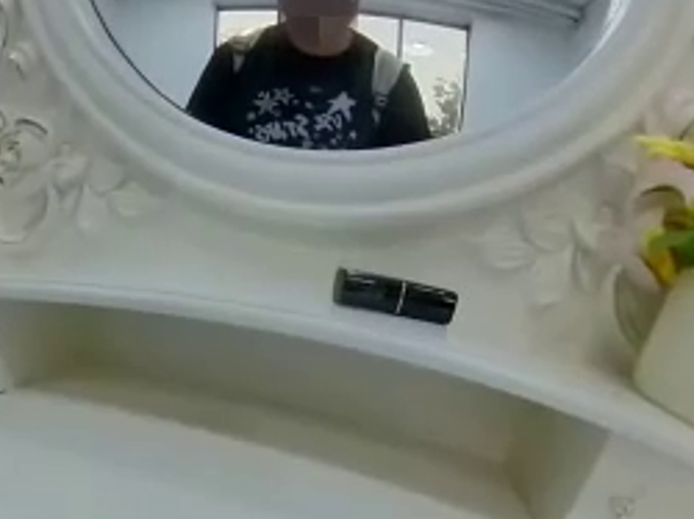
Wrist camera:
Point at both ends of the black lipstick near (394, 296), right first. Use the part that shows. (455, 309) and (334, 285)
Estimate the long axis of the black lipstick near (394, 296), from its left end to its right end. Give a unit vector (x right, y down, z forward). x=0.97, y=0.17, z=0.16
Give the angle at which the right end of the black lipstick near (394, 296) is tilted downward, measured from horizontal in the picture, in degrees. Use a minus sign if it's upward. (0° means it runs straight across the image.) 11
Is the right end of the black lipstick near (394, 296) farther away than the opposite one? Yes
